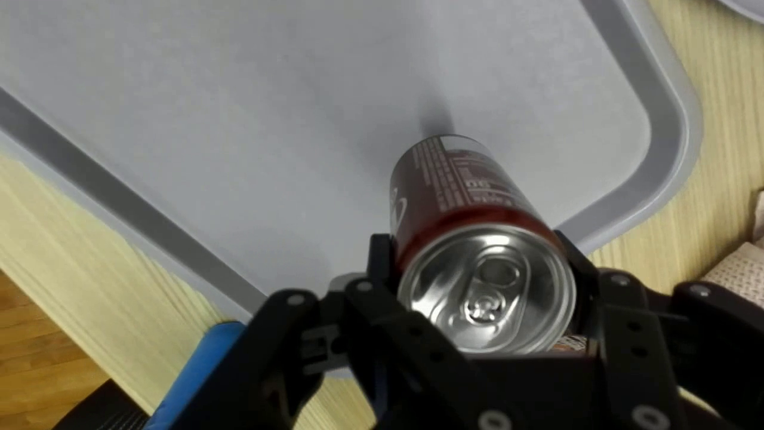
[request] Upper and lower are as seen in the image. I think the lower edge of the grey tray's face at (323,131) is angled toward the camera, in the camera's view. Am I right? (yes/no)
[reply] no
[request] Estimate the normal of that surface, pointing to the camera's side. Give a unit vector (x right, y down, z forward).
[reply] [-0.02, 0.49, -0.87]
